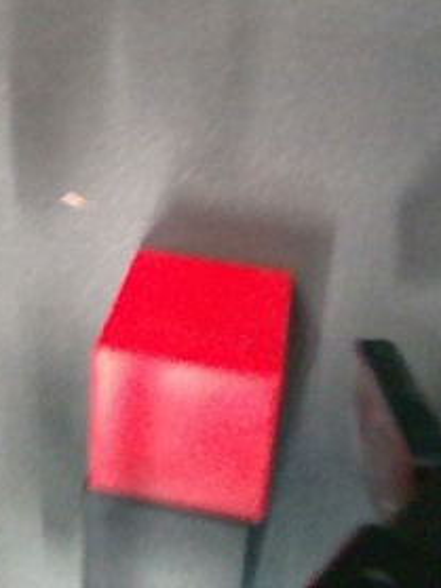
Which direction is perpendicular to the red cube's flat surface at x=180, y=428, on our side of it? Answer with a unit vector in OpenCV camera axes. (-0.15, 0.48, -0.86)
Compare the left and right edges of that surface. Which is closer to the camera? right
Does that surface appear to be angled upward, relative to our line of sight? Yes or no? no
